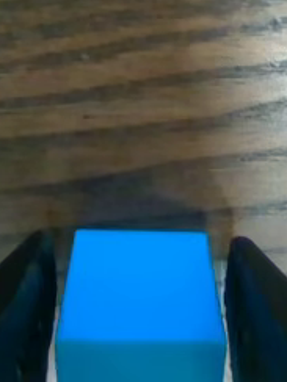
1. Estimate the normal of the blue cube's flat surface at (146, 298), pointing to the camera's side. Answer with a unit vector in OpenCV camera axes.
[0.03, -0.81, -0.58]
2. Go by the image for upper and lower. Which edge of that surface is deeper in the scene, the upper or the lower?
upper
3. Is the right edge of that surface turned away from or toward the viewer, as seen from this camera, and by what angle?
3° away
